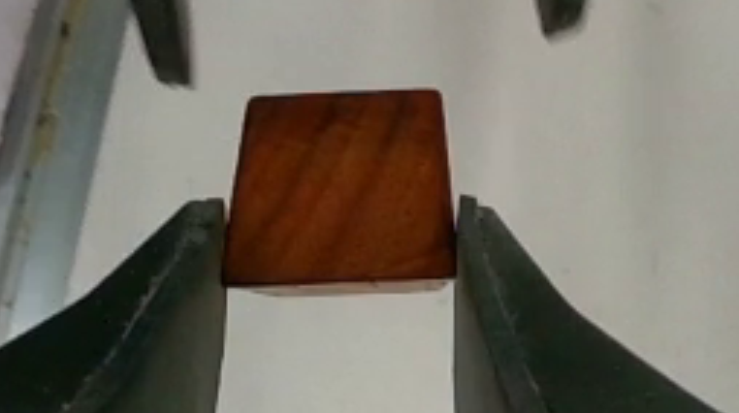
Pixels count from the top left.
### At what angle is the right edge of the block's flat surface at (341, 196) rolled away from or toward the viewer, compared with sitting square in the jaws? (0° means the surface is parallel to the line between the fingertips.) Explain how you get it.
Normal (right, down, forward): (-0.01, -0.76, -0.65)
Line between the fingertips: (1.00, 0.01, -0.02)
Result: 0 degrees.

